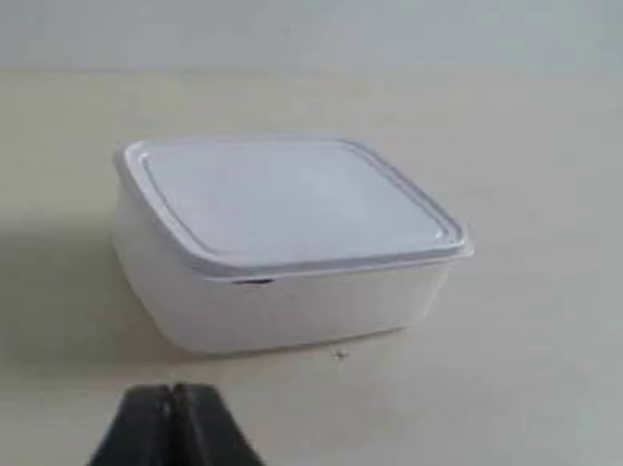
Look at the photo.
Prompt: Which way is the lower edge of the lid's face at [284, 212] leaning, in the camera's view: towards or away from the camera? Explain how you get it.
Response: Normal (right, down, forward): [0.28, -0.83, -0.49]
Result: towards

